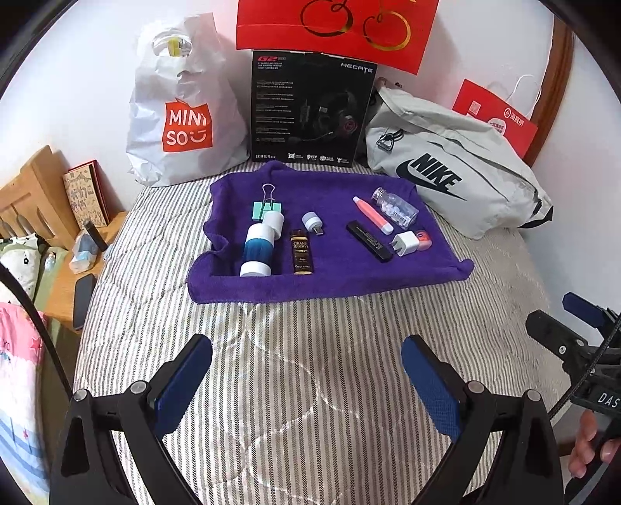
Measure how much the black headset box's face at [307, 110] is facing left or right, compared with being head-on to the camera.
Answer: 4 degrees right
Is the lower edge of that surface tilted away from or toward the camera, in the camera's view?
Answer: away
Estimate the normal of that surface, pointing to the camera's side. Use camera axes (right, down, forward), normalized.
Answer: (0.07, 0.79, -0.61)
